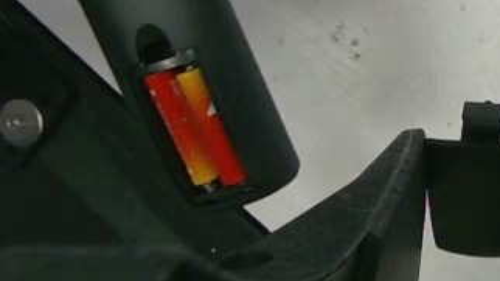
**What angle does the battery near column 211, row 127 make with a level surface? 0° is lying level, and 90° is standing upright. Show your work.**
Ends: lower column 236, row 185; upper column 186, row 68
Axis, upper to lower (right, down, forward): x=0.37, y=0.90, z=0.22
Up: x=-0.50, y=0.15, z=-0.85
Result: 13 deg

